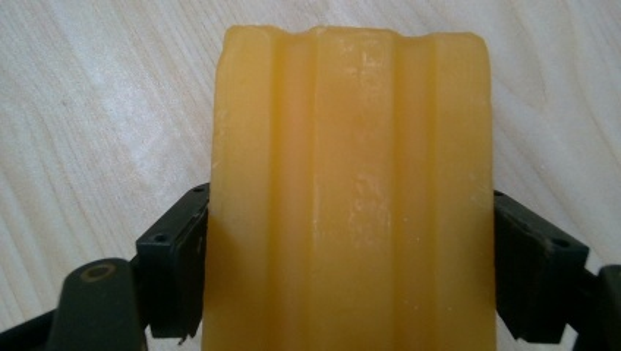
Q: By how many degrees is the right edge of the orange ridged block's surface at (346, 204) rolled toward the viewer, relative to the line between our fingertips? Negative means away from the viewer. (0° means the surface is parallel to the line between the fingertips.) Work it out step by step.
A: Normal (right, down, forward): [0.02, -0.08, -1.00]
Line between the fingertips: [1.00, 0.01, 0.01]
Result: 0
